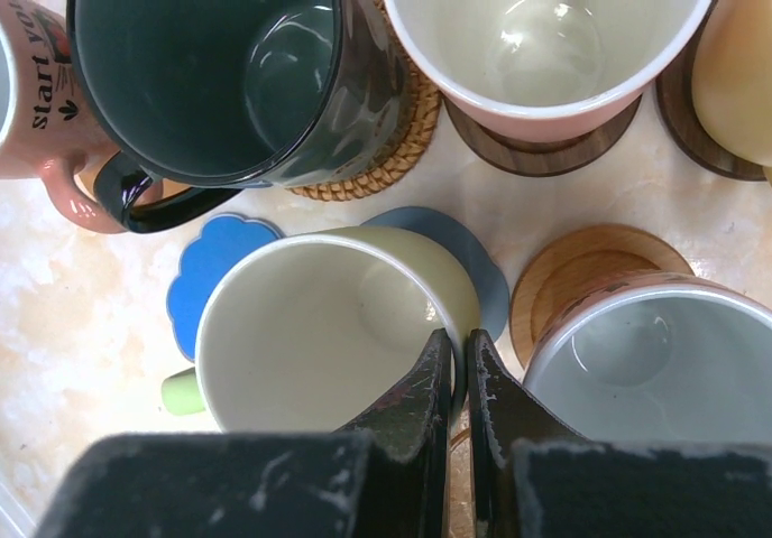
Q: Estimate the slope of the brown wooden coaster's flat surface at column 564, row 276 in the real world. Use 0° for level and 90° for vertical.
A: 3 degrees
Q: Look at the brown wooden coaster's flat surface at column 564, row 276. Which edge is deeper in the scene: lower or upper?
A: Lower
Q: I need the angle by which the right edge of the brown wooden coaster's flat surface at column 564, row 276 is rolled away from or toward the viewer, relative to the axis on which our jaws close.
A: 7 degrees toward
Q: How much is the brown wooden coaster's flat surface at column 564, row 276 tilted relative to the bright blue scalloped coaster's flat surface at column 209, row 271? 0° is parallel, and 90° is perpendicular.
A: 3 degrees
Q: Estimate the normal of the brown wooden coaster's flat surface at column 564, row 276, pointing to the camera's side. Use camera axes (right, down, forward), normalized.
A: (-0.29, 0.17, -0.94)
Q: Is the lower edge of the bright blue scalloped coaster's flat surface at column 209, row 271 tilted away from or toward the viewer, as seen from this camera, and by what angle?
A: 10 degrees away
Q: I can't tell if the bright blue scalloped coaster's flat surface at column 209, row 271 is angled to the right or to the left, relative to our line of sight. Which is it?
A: Left
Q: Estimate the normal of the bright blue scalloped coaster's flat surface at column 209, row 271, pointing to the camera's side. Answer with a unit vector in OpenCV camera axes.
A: (-0.32, 0.14, -0.94)
